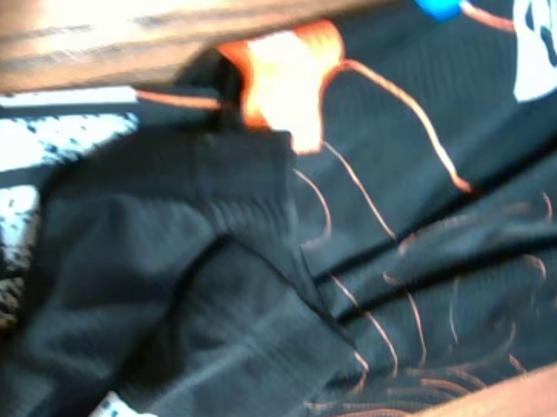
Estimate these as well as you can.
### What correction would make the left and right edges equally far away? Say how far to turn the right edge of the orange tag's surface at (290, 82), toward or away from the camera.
turn it 37 degrees toward the camera

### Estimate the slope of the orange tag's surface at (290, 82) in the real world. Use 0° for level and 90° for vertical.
16 degrees

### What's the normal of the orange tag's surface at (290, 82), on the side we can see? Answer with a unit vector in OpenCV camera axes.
x=0.59, y=0.23, z=-0.77

